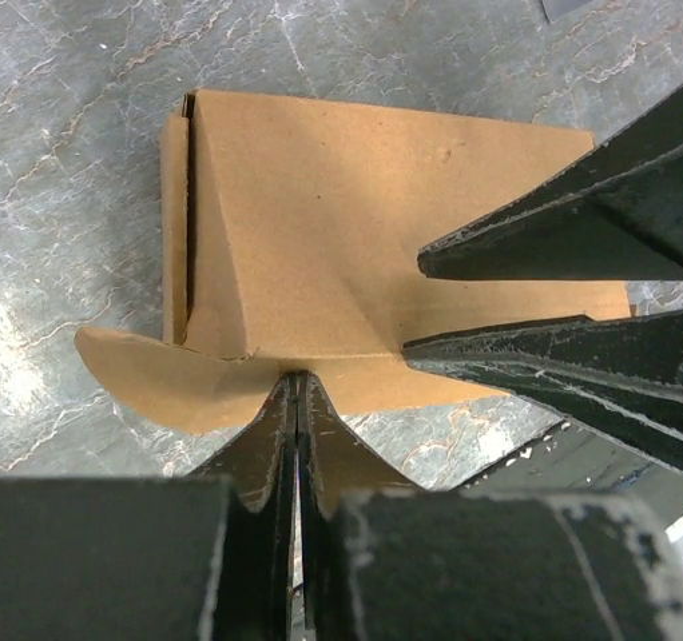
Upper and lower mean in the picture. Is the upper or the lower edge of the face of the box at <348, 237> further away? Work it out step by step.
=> Normal (right, down, forward): [0.42, -0.36, -0.83]
Result: Upper
